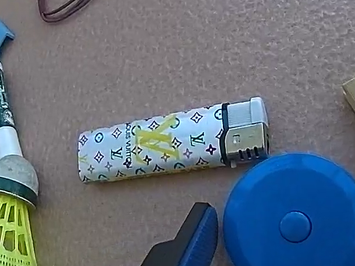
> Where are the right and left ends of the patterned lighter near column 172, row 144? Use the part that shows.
column 268, row 126 and column 76, row 162
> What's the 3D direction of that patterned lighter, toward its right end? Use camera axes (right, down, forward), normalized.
x=0.92, y=-0.18, z=-0.36
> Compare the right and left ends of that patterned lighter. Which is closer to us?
Right.
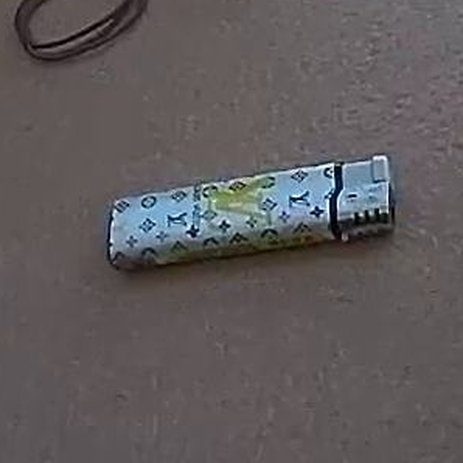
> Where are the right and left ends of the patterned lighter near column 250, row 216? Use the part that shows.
column 397, row 193 and column 103, row 240
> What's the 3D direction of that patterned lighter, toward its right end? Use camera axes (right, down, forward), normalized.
x=0.96, y=-0.15, z=-0.24
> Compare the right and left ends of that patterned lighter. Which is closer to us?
Right.
